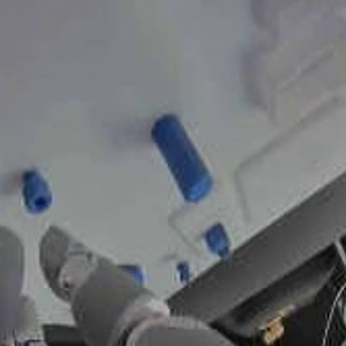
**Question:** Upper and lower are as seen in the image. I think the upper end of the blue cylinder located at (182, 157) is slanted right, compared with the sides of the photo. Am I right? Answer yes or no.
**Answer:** No.

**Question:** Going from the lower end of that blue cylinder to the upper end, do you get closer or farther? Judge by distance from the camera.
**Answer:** Farther.

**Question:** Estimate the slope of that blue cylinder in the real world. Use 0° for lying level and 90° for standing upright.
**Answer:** 89°.

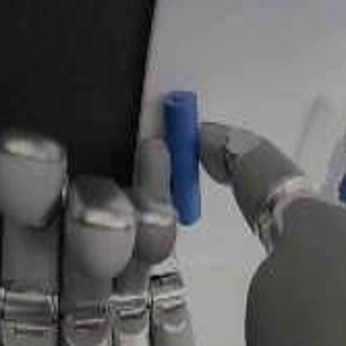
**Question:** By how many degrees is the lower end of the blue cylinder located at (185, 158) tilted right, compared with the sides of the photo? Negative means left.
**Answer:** 7

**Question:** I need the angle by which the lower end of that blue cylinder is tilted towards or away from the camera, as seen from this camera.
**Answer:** 31° away.

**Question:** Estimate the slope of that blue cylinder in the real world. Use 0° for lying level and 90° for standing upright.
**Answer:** 1°.

